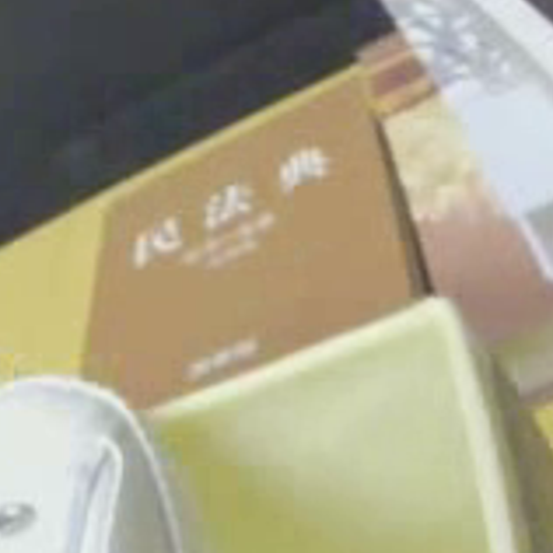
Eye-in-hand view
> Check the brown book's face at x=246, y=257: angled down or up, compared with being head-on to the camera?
Up.
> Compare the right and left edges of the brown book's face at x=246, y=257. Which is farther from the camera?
Left.
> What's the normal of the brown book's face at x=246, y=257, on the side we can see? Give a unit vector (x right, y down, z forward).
(-0.56, -0.65, -0.51)
